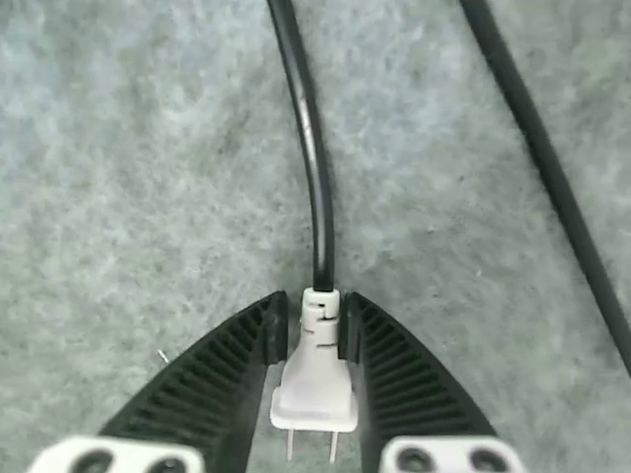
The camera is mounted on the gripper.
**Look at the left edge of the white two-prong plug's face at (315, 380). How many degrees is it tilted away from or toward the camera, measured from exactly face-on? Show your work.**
Normal (right, down, forward): (0.01, 0.15, -0.99)
Result: Toward by 1 degree

